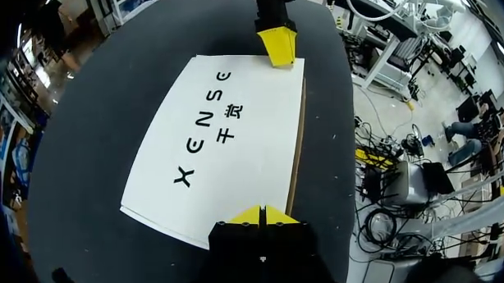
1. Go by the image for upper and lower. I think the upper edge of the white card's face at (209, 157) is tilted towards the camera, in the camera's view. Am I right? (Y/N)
N
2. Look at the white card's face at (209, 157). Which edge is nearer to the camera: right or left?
right
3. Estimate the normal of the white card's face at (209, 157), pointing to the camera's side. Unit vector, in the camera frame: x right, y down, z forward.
x=-0.10, y=-0.41, z=-0.91
